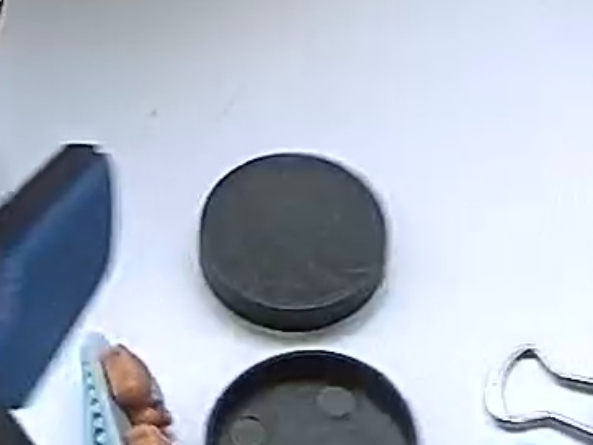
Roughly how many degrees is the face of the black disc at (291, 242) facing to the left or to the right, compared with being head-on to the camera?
2 degrees to the right
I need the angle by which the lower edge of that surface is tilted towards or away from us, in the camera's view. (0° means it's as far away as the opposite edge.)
30 degrees towards us
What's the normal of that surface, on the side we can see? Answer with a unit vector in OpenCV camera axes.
(0.04, -0.51, -0.86)
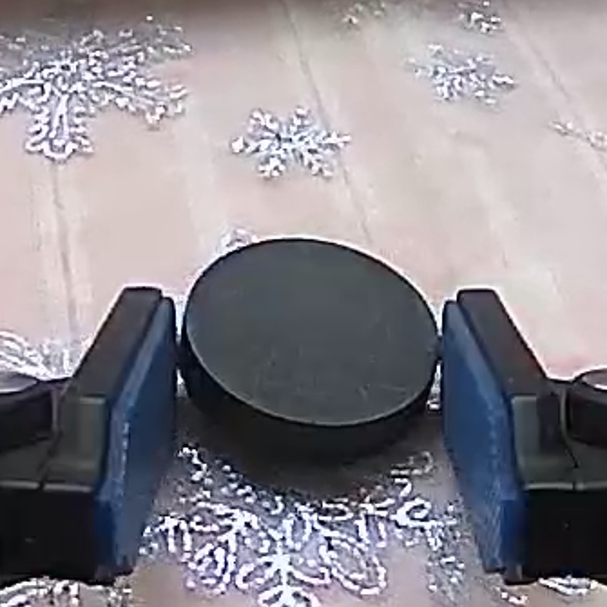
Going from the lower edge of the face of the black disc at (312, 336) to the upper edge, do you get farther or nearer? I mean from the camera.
farther
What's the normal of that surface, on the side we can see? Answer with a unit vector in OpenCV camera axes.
(0.13, -0.63, -0.76)
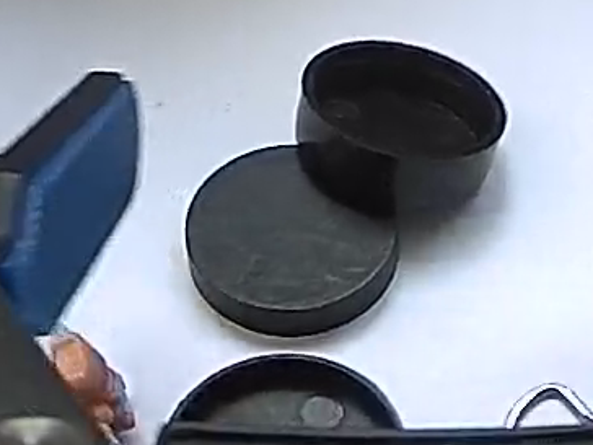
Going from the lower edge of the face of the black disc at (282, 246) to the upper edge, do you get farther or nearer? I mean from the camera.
farther
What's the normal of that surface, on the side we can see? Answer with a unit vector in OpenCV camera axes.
(-0.03, -0.58, -0.82)
